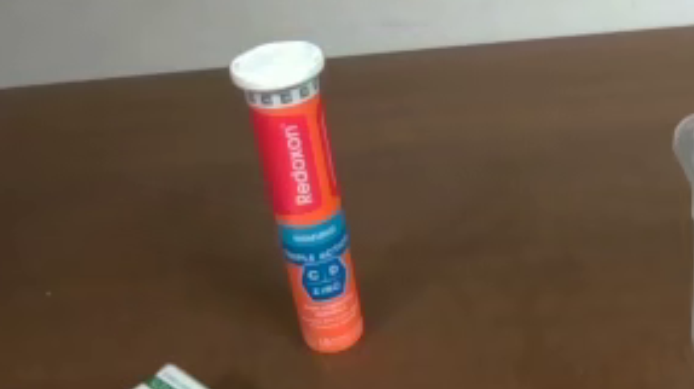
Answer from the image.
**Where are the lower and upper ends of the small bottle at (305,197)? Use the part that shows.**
(338,351) and (272,43)

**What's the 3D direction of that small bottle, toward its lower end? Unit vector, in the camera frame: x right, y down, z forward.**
(0.14, 0.80, 0.59)

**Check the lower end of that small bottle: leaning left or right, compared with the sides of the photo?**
Right.

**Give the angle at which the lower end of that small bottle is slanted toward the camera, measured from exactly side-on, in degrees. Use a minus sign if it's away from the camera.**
-37

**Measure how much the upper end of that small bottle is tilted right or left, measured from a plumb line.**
0 degrees.

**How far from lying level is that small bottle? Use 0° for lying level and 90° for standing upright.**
87 degrees.

